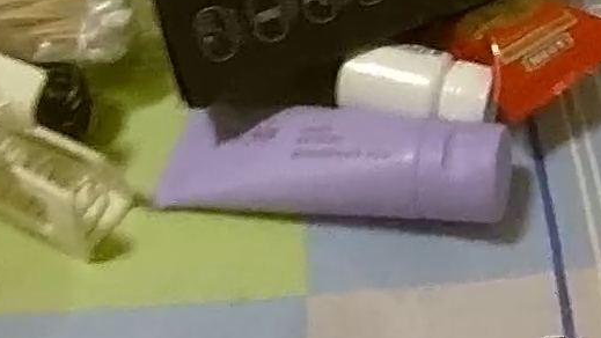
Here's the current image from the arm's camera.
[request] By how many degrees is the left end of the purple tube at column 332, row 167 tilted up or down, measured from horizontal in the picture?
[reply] 2° up
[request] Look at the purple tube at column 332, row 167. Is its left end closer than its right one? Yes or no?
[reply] no
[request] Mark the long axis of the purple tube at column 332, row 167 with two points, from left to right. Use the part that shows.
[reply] column 153, row 160 and column 511, row 172
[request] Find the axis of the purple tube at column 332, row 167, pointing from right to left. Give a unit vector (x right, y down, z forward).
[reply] x=-0.91, y=-0.03, z=0.42
